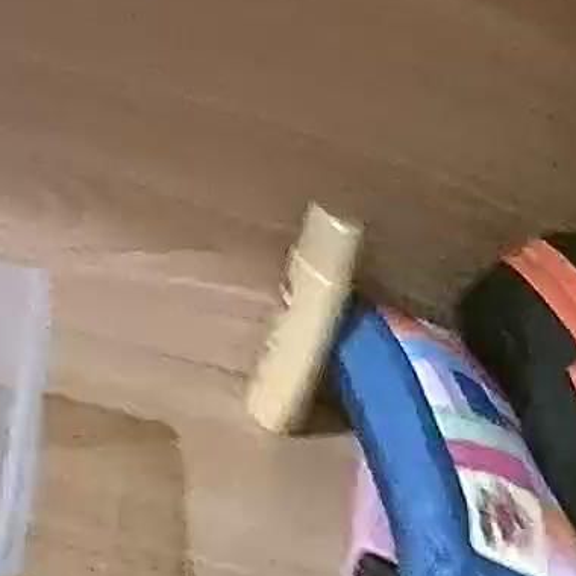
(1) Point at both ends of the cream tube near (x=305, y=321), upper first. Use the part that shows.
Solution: (x=336, y=210) and (x=268, y=432)
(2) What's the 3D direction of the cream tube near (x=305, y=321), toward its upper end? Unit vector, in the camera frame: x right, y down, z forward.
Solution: x=0.30, y=-0.90, z=-0.32
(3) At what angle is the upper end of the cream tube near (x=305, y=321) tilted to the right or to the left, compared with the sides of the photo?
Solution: Right by 17°.
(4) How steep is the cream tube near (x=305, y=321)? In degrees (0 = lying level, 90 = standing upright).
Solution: 88°.
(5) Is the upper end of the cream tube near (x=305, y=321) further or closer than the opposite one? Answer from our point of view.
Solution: Closer.
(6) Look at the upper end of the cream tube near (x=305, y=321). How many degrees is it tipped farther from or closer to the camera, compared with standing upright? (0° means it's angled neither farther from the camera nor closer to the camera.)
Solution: Closer by 1°.
